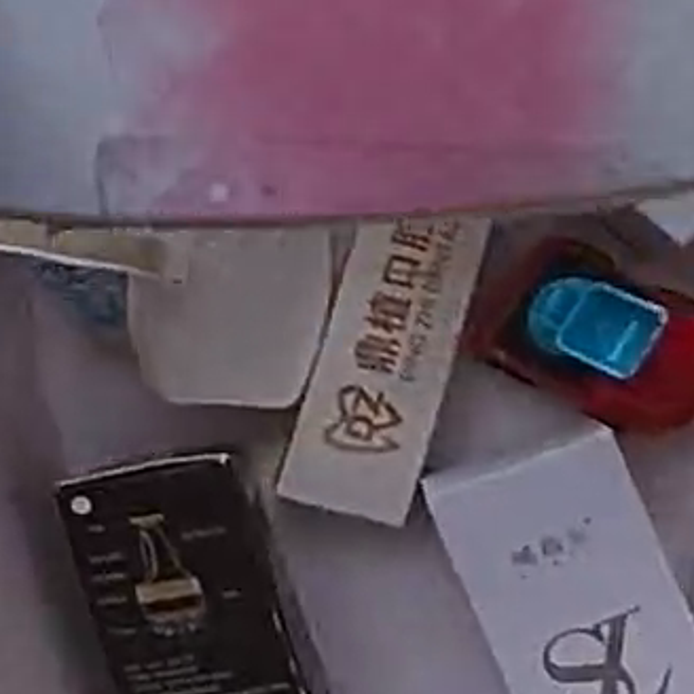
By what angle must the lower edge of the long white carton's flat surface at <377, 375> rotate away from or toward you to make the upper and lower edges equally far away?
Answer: 0 deg.
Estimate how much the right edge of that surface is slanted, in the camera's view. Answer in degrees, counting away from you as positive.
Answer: -2
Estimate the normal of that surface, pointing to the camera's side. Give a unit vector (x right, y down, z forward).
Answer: x=-0.07, y=-0.03, z=-1.00
